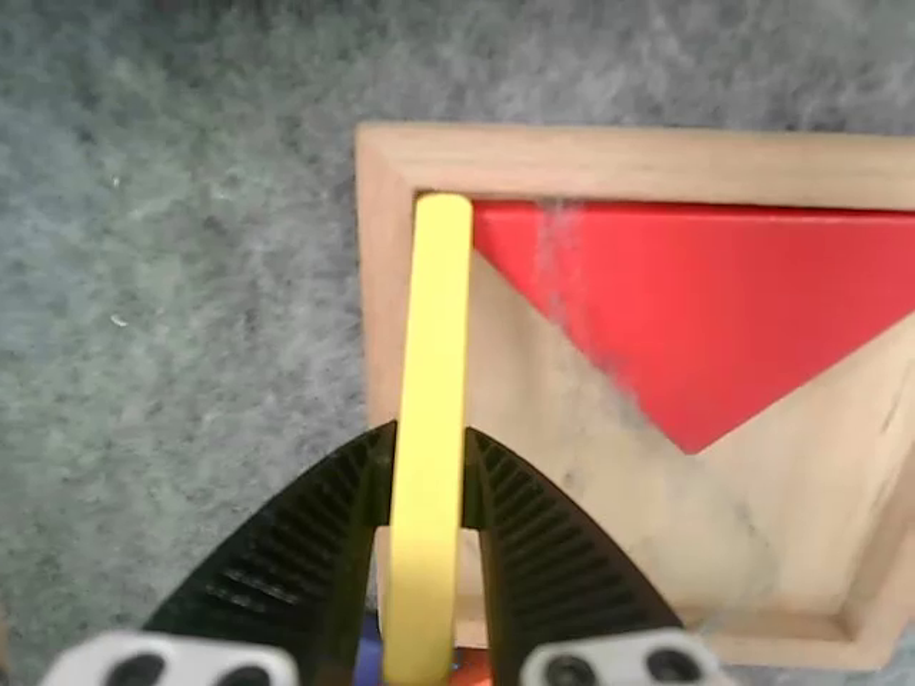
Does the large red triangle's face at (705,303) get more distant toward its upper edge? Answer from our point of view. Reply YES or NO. NO
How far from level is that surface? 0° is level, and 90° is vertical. 1 degree
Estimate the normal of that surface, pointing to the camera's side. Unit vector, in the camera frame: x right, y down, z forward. [-0.05, 0.45, -0.89]
